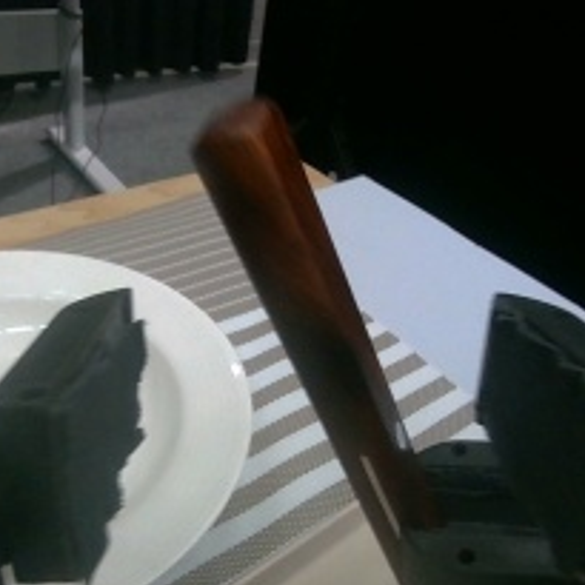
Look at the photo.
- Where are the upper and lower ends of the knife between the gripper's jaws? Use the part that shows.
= (x=227, y=108) and (x=426, y=567)
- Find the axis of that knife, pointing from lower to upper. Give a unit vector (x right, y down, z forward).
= [-0.37, -0.83, -0.41]
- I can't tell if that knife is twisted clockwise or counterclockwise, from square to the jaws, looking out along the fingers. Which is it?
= CCW
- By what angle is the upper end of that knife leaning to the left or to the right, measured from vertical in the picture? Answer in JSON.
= {"direction": "left", "degrees": 23}
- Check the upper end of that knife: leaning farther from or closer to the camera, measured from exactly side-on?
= closer
